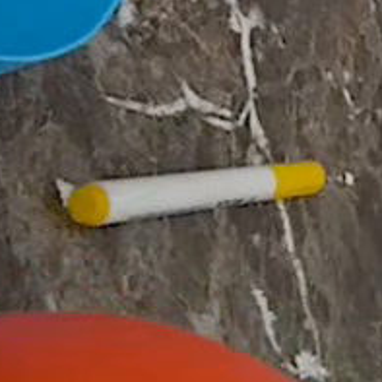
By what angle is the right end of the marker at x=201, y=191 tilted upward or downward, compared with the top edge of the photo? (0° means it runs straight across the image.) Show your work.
Ends: right x=327, y=177; left x=66, y=206
Result: Up by 6 deg.
